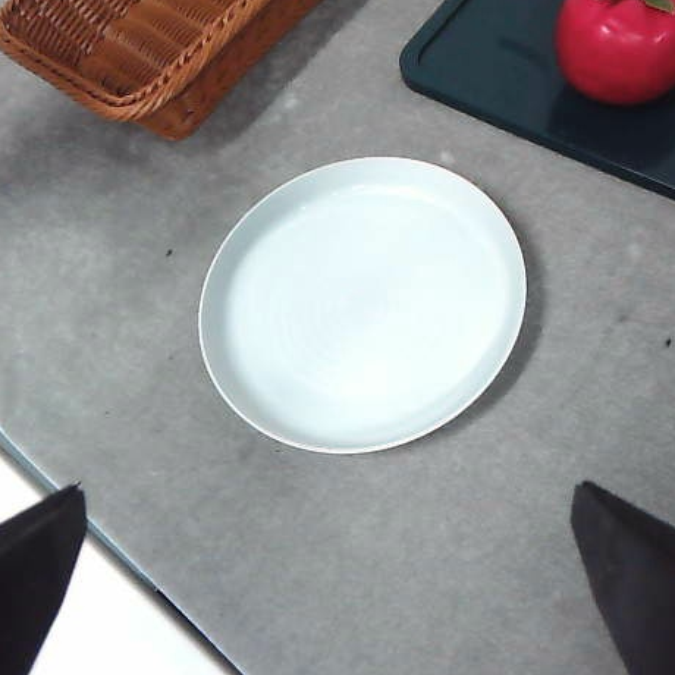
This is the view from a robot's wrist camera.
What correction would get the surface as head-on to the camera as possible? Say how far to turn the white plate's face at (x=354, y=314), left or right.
Turn it 14° right.
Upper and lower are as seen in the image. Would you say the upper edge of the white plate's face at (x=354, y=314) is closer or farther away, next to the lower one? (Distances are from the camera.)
Farther away.
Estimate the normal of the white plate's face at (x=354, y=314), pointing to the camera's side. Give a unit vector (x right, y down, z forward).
x=-0.23, y=-0.40, z=-0.88
